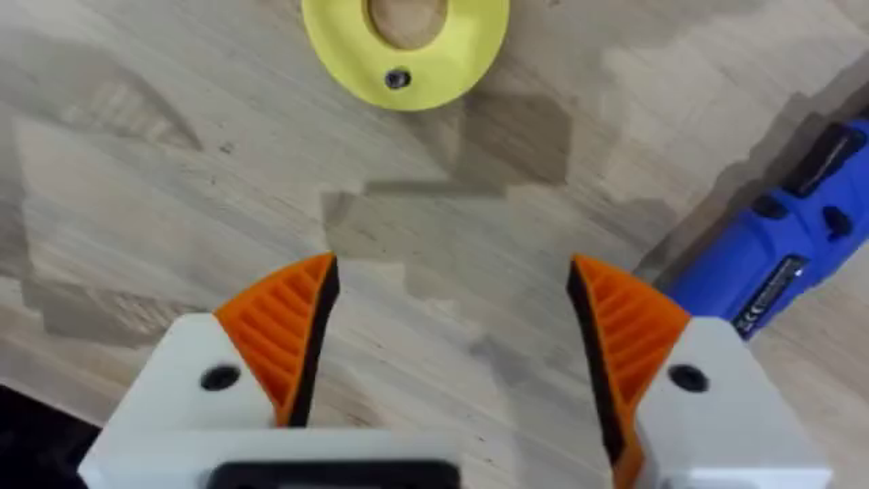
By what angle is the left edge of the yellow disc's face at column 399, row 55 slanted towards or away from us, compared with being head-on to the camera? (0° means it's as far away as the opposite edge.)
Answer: away by 7°
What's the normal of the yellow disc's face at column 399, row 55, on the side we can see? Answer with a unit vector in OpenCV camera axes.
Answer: (-0.06, 0.45, -0.89)
